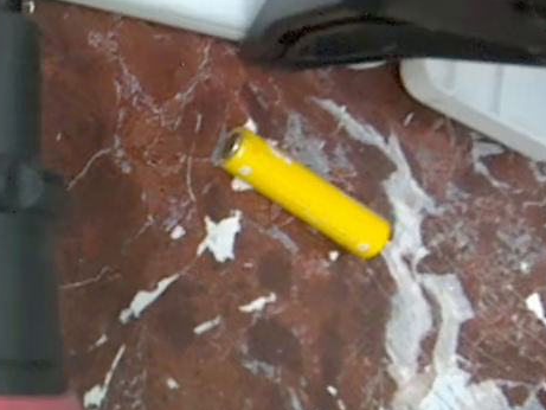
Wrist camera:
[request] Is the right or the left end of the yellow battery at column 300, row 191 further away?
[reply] right
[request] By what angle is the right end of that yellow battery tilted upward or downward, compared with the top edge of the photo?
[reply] down by 34°
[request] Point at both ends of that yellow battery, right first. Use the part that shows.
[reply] column 385, row 247 and column 222, row 139
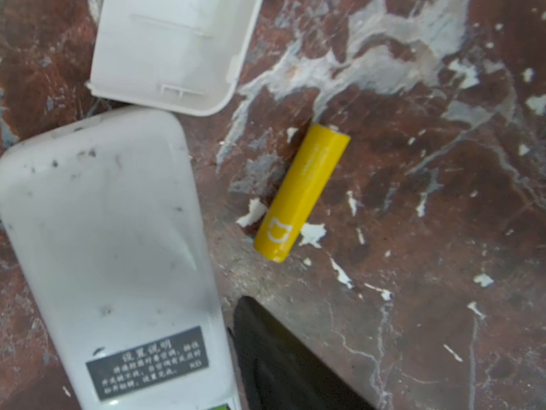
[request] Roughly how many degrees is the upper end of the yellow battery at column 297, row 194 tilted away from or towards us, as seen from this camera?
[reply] towards by 9°
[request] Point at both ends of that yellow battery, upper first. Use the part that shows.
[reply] column 333, row 129 and column 264, row 256
